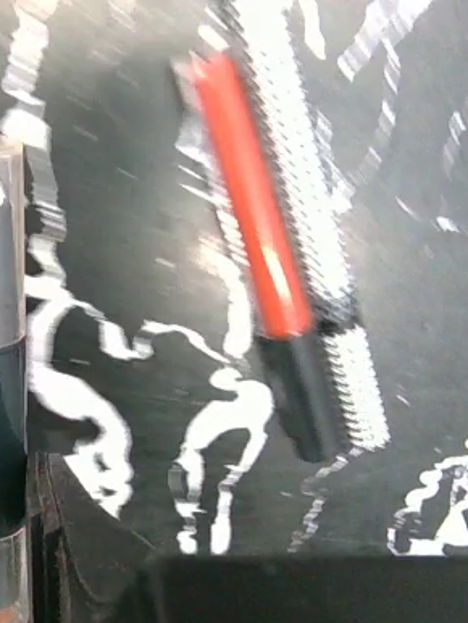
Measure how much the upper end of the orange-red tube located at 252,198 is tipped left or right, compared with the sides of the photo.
17 degrees left
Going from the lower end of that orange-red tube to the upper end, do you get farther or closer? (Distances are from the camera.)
closer
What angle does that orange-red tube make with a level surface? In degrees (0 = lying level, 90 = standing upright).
2 degrees
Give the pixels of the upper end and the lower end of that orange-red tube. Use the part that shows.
207,51 and 294,337
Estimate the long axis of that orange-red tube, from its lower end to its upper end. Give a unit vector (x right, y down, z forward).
x=-0.30, y=-0.89, z=-0.35
